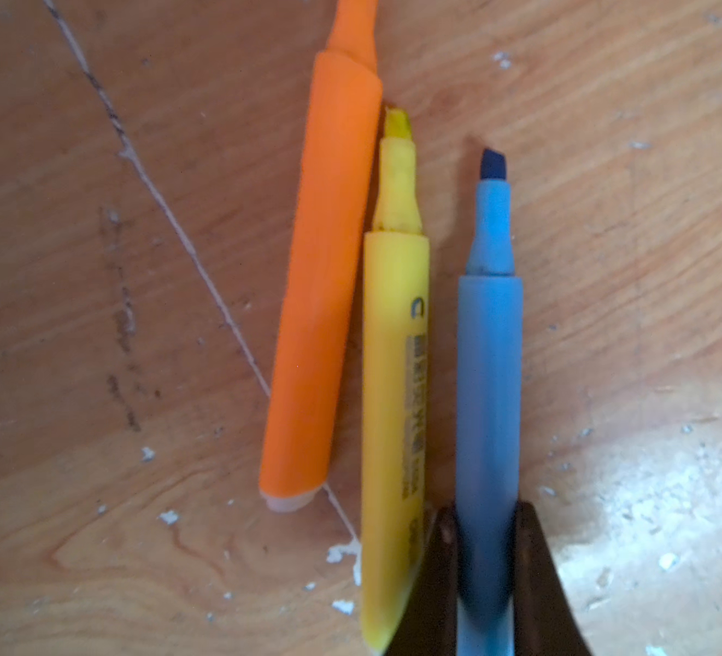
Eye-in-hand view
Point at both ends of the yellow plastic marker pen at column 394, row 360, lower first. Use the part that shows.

column 392, row 651 and column 398, row 108

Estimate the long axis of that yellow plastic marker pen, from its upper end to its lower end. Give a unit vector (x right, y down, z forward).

x=0.00, y=0.99, z=0.11

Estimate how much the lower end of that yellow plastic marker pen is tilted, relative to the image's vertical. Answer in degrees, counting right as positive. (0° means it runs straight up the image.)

-1

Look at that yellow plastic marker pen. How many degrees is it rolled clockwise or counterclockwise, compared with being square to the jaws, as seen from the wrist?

2 degrees clockwise

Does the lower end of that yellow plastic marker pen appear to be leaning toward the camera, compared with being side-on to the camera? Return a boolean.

false

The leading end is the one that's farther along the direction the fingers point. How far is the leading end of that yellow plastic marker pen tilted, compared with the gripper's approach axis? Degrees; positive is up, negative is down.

68

